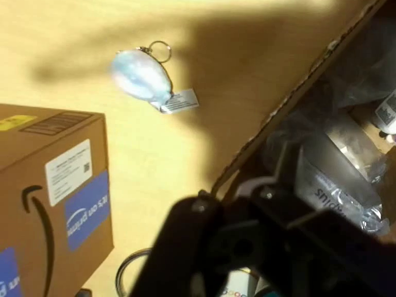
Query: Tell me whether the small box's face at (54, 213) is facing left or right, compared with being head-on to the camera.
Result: right
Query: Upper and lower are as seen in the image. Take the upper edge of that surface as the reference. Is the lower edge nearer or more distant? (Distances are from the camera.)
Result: more distant
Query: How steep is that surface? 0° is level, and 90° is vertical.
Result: 89°
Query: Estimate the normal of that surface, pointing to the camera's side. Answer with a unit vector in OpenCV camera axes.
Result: [0.96, 0.11, -0.27]
